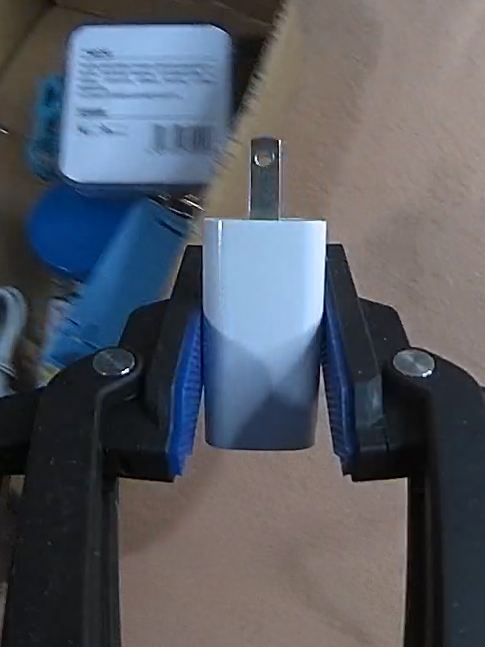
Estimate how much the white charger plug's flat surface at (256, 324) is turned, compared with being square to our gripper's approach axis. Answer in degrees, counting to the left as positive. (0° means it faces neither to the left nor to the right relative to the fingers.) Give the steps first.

Normal (right, down, forward): [-0.07, 0.20, -0.98]
Fingers: [0.03, -0.59, 0.81]
Result: 2

